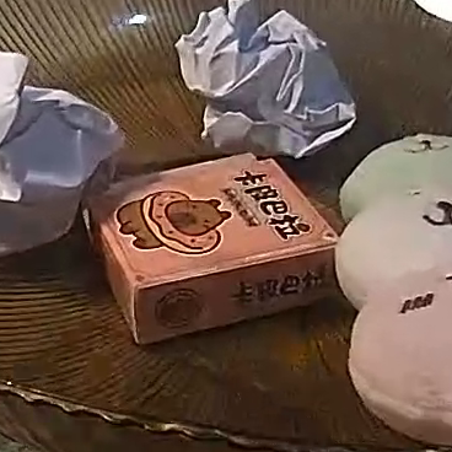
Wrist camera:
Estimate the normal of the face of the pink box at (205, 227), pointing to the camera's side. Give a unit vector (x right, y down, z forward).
[0.01, -0.81, -0.59]
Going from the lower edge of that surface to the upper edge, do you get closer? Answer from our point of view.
no
